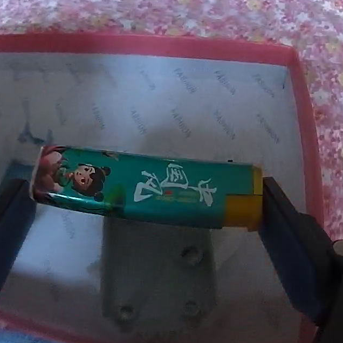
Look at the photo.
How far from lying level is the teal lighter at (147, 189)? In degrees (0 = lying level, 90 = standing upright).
1°
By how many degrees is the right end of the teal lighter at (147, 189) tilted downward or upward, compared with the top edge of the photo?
7° downward
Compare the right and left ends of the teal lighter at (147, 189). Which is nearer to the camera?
The right end
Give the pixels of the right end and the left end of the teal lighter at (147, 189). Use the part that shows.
(263, 200) and (32, 170)
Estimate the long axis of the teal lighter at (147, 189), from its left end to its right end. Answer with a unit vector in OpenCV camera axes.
(0.99, 0.11, -0.11)
